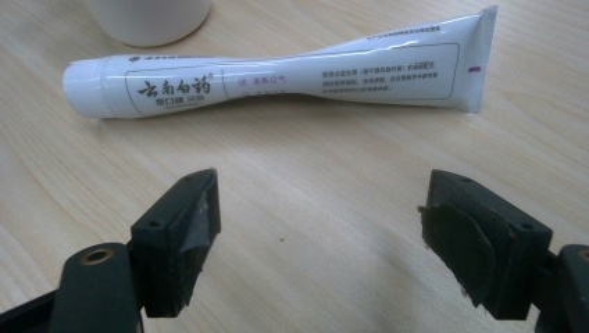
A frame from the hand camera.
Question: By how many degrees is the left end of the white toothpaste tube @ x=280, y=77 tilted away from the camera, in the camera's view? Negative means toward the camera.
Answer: 3

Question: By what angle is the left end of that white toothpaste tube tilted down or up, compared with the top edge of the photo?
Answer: down by 4°

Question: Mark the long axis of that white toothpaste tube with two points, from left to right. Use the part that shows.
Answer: x=65, y=94 and x=490, y=61

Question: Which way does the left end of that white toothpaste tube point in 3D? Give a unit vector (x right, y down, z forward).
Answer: x=-1.00, y=0.07, z=0.01

